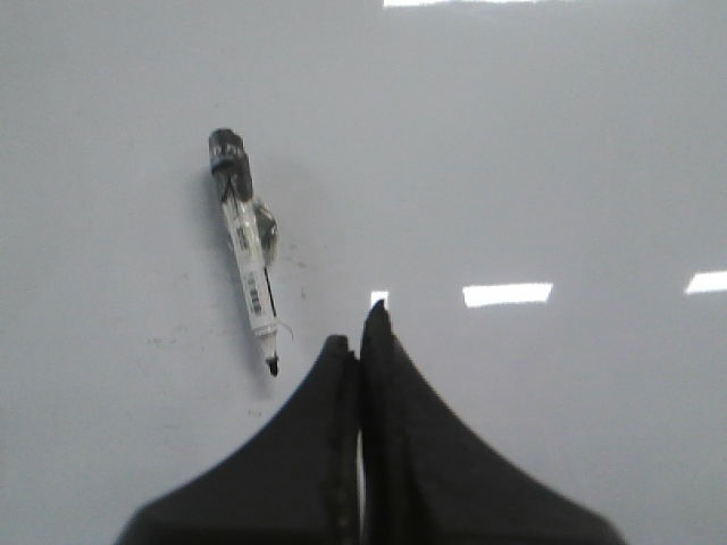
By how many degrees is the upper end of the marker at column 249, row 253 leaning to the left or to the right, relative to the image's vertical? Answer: 12° left
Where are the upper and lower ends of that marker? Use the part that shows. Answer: column 222, row 128 and column 275, row 375
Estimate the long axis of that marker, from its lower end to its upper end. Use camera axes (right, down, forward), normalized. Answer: [-0.23, -0.97, 0.03]
